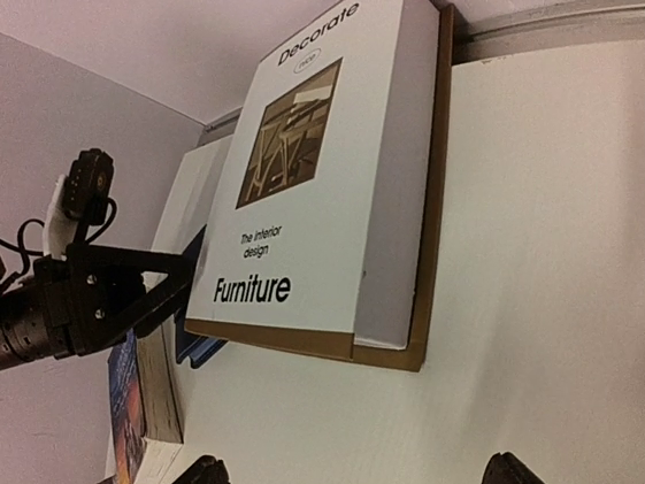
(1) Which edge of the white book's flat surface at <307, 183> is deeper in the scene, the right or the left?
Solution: The left edge
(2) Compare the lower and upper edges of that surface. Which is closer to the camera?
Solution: The lower edge
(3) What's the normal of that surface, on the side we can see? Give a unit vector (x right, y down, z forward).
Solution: (-0.72, -0.33, -0.61)
